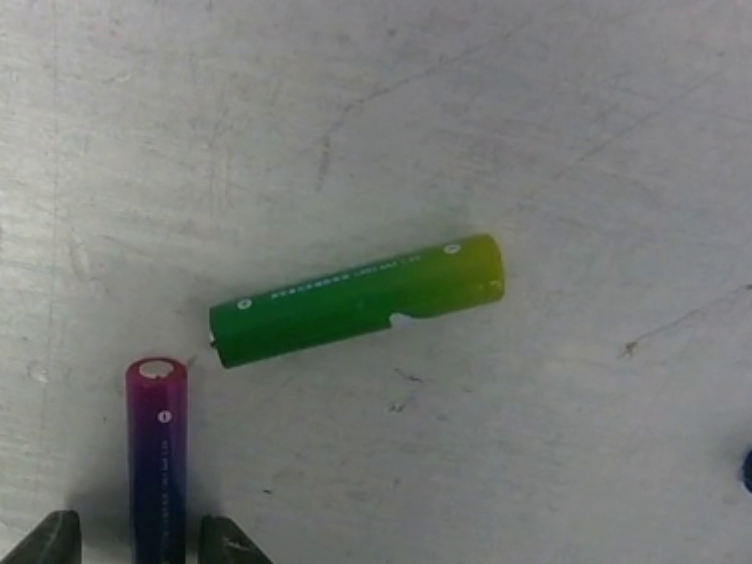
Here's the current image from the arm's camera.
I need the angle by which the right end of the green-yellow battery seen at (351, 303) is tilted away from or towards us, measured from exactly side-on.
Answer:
1 degree away from us.
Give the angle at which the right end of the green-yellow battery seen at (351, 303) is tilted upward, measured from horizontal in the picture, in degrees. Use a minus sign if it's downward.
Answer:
15
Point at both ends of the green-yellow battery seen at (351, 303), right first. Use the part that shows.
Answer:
(502, 262) and (213, 340)
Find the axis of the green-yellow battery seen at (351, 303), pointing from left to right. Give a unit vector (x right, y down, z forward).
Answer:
(0.97, -0.25, 0.05)
